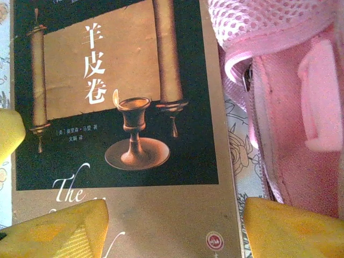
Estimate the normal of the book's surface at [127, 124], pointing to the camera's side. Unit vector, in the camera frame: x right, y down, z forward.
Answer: (-0.32, -0.07, -0.94)
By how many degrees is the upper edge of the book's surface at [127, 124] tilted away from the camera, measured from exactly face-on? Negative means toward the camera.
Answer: 6
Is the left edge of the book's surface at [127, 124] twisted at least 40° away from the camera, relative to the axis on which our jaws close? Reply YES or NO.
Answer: NO
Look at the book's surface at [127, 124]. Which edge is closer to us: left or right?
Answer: Right
